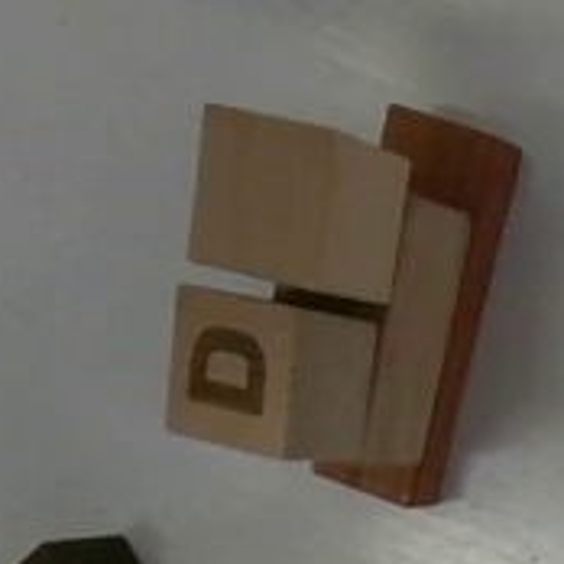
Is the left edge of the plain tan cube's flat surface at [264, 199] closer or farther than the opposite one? Farther.
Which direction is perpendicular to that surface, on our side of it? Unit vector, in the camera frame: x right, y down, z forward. (-0.56, -0.09, -0.82)
